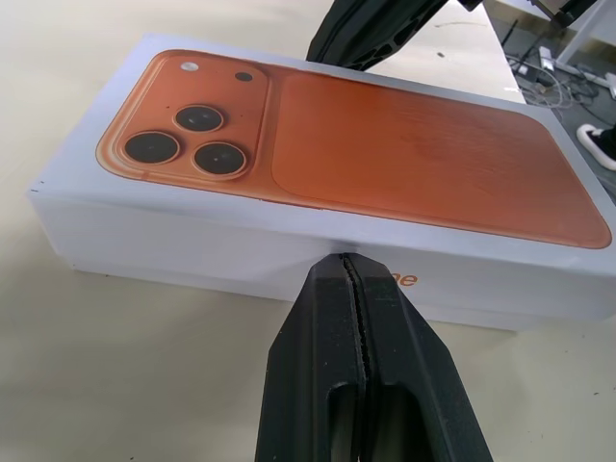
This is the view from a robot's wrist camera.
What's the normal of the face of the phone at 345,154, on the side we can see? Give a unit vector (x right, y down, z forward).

[0.16, -0.66, -0.73]

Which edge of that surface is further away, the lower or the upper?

upper

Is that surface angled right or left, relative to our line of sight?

right

